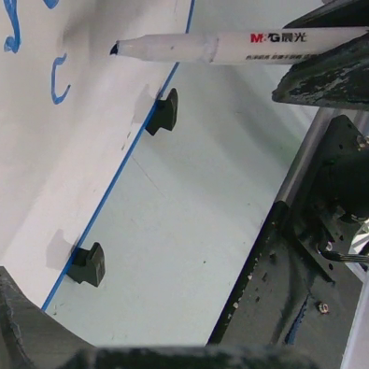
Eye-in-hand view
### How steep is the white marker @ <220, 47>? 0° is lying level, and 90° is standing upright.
33°

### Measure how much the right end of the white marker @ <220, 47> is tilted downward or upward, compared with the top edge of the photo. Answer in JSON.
{"direction": "up", "degrees": 1}

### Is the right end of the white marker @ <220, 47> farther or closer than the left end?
farther

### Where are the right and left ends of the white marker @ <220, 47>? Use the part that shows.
<363, 43> and <111, 49>

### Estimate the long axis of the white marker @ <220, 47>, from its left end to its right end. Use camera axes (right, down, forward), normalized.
(0.97, 0.07, 0.25)

